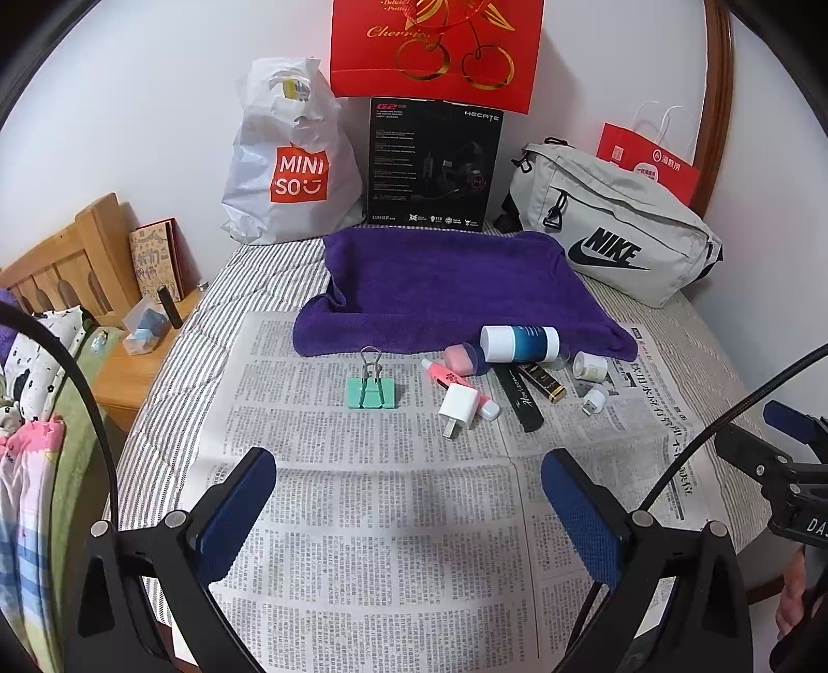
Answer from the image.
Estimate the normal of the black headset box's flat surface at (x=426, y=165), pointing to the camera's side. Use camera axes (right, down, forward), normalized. (0.02, 0.70, -0.71)
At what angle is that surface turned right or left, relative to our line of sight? 3° right
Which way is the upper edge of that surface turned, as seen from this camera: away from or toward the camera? Toward
